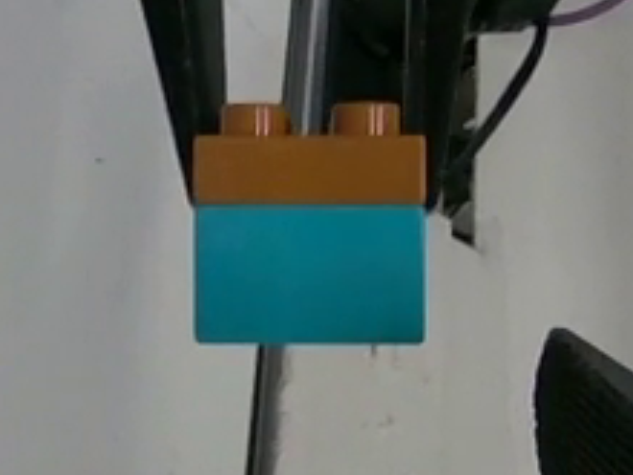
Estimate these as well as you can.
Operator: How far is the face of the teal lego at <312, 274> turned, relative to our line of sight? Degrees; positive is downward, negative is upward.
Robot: 7
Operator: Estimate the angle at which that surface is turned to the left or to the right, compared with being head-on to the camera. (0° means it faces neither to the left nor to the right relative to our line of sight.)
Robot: Left by 1 deg
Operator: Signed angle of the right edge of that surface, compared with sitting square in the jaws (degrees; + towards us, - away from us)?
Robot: 2
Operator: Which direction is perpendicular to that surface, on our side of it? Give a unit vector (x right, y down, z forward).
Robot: [-0.01, 0.08, -1.00]
